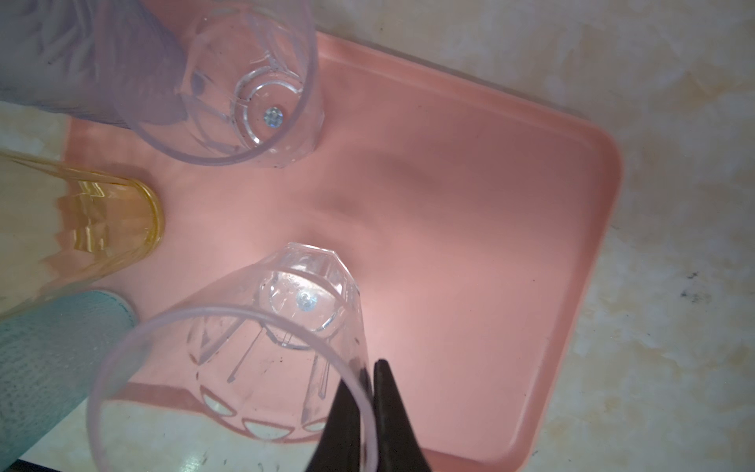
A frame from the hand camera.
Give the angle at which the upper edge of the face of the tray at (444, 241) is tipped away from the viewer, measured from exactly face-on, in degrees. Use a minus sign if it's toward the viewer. -9
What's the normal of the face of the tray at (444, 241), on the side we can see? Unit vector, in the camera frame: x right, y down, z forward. [0.06, 0.14, -0.99]
